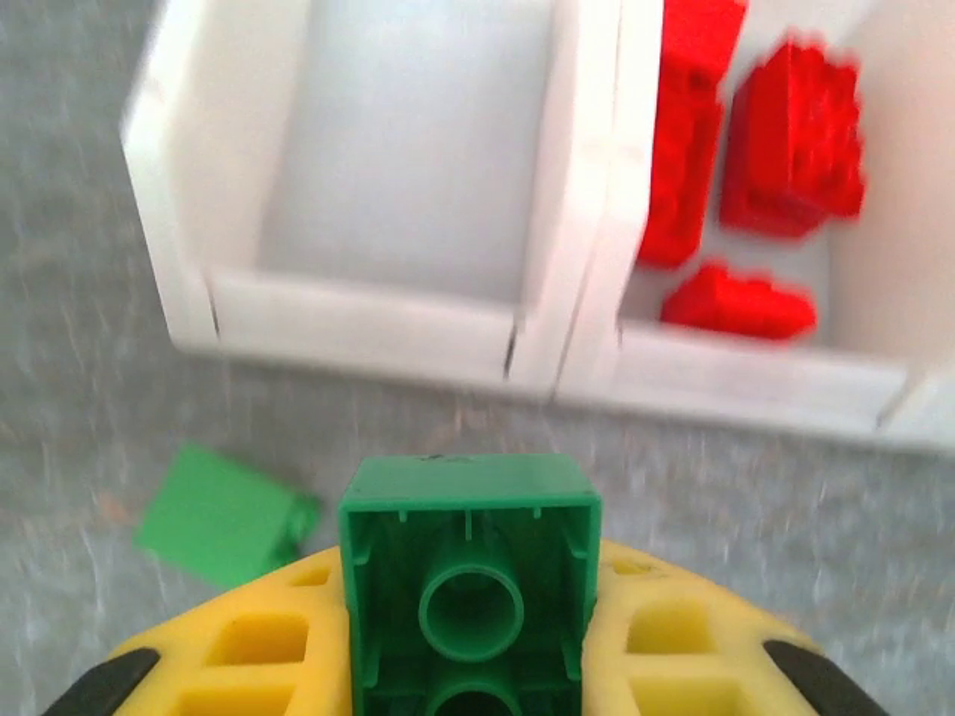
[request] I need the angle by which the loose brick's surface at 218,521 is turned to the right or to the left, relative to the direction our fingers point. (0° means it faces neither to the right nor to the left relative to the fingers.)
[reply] 4° to the right
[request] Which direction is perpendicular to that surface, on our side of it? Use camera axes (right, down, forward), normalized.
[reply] x=0.04, y=-0.20, z=-0.98
